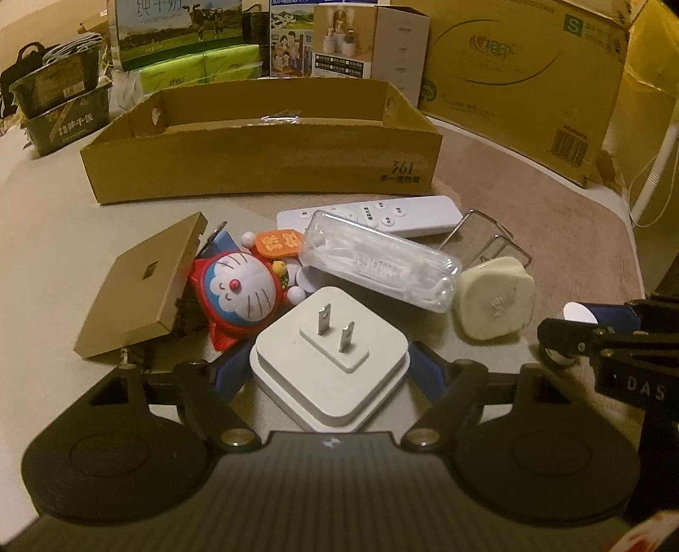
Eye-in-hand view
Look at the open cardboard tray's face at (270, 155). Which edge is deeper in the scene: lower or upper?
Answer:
the lower edge
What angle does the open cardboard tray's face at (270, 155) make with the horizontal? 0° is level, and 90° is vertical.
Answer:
90 degrees
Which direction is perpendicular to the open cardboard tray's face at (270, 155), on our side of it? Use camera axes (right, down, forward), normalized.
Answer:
[0.09, 0.73, -0.67]
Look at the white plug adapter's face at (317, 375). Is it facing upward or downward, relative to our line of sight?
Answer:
upward
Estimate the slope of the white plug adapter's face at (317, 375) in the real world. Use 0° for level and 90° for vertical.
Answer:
1 degree
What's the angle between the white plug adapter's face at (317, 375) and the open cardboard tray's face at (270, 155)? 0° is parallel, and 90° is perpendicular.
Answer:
89 degrees
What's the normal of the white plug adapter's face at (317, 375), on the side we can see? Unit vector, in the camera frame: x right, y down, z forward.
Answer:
[0.09, -0.69, -0.72]
